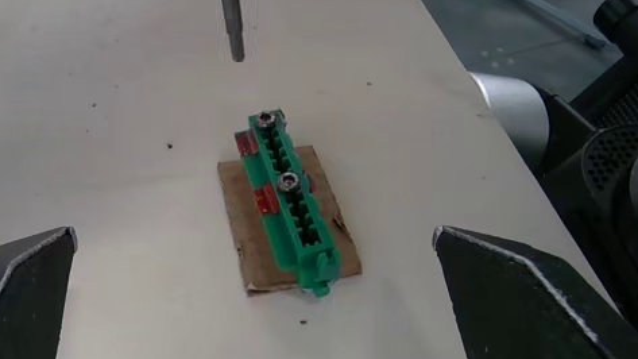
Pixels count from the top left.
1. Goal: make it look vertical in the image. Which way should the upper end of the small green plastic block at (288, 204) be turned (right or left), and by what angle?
turn it right by 21 degrees
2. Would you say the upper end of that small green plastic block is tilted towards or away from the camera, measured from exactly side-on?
away from the camera
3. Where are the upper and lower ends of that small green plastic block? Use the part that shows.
(254, 114) and (323, 296)
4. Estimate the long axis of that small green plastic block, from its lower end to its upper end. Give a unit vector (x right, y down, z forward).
x=-0.33, y=-0.77, z=0.55
